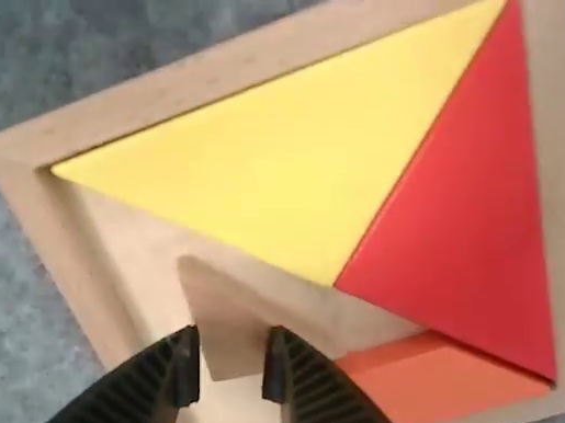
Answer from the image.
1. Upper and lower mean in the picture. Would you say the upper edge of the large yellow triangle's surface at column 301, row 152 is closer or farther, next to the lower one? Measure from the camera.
closer
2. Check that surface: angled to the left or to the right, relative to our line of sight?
to the right
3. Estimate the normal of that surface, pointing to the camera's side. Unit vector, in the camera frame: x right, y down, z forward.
[0.15, 0.32, -0.94]
